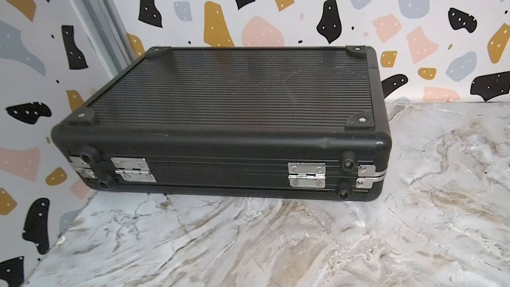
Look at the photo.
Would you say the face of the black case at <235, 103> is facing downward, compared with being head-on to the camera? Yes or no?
No.
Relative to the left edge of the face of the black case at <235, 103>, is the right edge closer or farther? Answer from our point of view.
Closer.
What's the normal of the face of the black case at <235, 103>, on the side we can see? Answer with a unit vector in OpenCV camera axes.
[-0.16, -0.85, -0.50]
